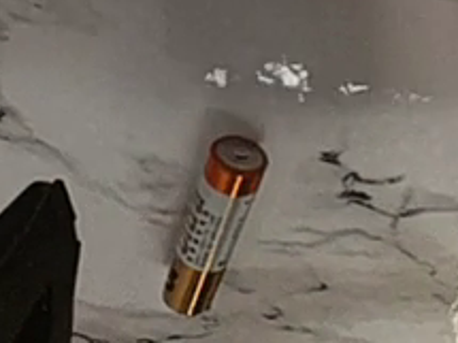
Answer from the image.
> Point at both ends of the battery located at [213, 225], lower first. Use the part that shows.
[177, 312] and [248, 139]
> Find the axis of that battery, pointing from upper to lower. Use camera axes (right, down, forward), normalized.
(-0.28, 0.72, 0.64)
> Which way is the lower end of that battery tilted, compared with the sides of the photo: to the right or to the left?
left
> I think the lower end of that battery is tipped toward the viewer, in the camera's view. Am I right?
nope
